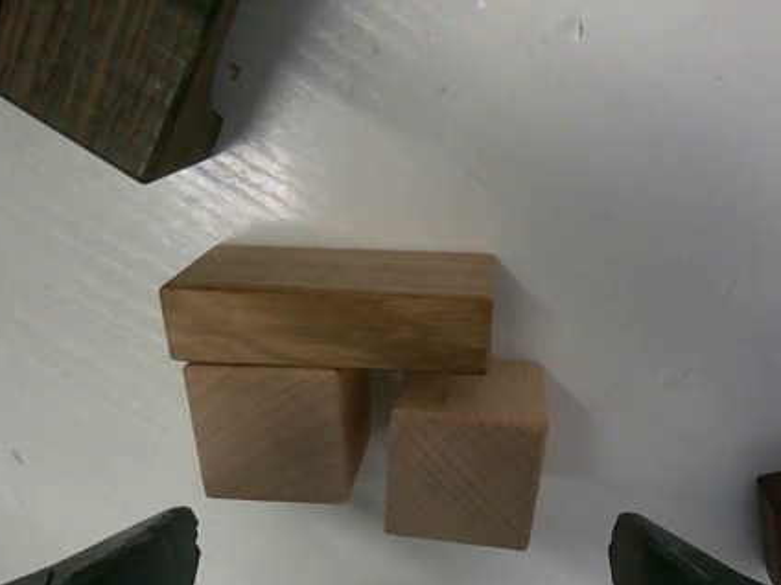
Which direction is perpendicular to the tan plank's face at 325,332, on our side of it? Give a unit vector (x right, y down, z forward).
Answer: (-0.15, 0.27, -0.95)
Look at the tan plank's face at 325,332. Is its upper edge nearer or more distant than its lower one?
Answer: Nearer.
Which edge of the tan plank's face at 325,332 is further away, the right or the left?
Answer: Left.
